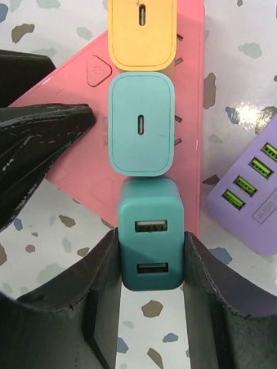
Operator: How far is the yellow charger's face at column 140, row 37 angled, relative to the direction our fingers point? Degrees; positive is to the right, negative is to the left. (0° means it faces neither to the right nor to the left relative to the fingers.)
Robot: -5
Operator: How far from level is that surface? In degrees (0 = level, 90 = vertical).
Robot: 10 deg
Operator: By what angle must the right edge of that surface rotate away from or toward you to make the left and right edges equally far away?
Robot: turn it 7 deg away from me
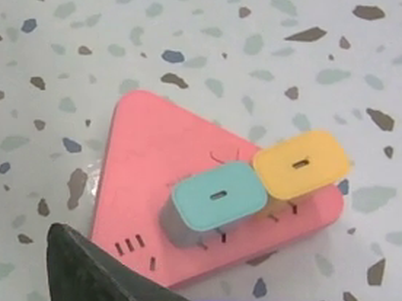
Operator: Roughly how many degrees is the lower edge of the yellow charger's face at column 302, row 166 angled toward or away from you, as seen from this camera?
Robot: 23 deg toward me
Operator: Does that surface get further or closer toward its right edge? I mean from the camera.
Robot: further
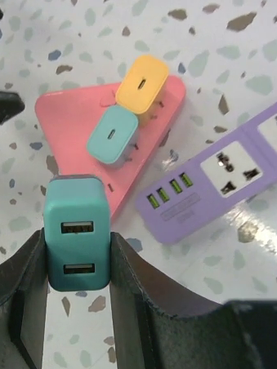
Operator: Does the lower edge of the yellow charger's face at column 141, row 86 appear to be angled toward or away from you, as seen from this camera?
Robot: toward me
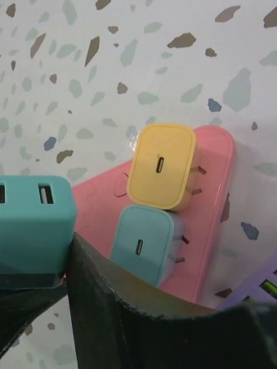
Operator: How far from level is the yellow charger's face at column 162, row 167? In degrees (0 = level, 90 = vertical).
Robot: 9 deg
